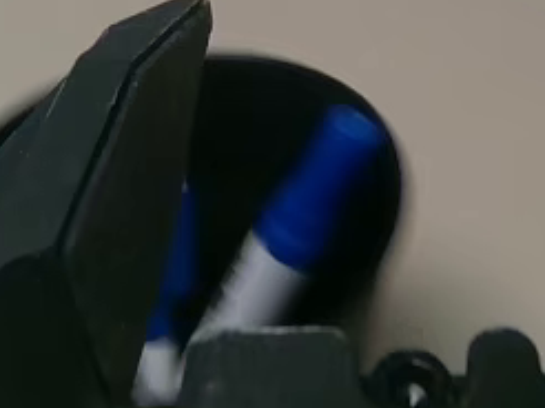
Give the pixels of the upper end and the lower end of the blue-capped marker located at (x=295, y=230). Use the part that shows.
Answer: (x=365, y=114) and (x=219, y=354)
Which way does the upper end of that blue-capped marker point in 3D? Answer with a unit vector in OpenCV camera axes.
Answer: x=0.50, y=-0.81, z=-0.30
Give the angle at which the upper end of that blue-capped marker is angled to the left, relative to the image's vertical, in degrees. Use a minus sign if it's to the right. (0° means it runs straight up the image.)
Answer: -31
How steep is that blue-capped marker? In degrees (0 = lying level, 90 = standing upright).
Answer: 49°.
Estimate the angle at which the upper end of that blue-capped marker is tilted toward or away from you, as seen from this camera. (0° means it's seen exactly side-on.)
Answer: Toward me by 18°.
